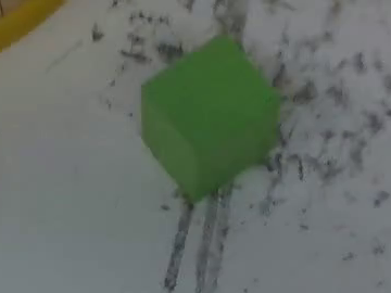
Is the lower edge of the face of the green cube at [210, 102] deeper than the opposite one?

no

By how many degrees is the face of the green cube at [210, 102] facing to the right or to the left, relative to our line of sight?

0°

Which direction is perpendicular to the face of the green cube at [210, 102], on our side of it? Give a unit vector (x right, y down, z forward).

[0.00, -0.49, -0.87]

